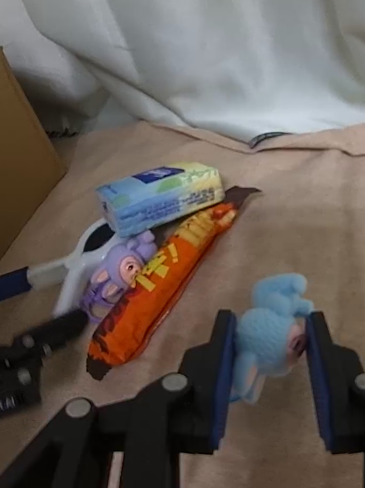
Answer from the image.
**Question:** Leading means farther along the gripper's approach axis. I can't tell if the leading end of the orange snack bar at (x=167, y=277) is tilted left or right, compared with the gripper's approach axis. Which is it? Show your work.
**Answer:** Ends: upper (x=249, y=181); lower (x=91, y=375)
Axis, lower to upper (right, down, forward): [0.61, -0.70, 0.38]
Fingers: [0.26, -0.28, 0.93]
Result: right

